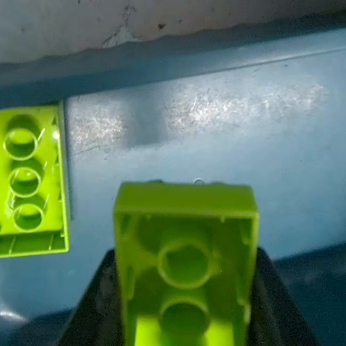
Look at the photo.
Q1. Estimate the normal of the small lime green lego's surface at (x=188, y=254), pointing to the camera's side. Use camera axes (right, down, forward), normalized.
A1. x=0.05, y=0.35, z=-0.94

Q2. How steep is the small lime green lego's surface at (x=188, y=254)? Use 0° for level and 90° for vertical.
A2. 14°

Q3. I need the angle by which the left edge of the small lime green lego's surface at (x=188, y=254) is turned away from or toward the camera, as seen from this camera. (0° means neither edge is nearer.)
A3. toward by 6°

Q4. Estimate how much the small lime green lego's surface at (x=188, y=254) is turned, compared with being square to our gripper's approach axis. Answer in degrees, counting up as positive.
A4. 23

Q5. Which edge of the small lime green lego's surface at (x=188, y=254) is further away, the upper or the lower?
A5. lower

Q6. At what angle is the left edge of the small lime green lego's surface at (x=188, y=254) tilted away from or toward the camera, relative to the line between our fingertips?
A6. toward by 4°

